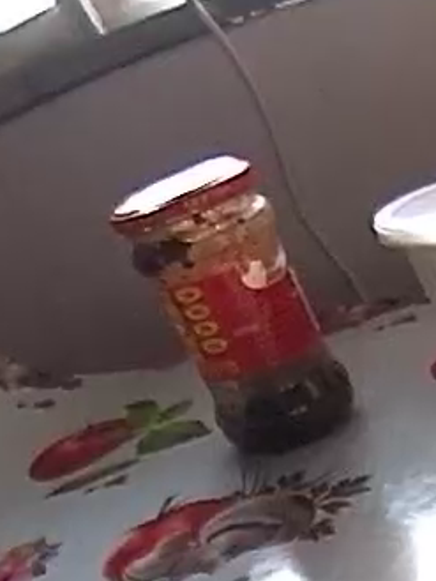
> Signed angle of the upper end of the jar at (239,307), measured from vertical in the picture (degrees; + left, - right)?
27
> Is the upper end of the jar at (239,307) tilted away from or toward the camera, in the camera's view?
toward
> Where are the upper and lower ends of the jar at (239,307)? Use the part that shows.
(168,176) and (306,443)
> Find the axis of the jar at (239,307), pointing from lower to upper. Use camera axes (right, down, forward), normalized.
[-0.42, -0.88, -0.22]
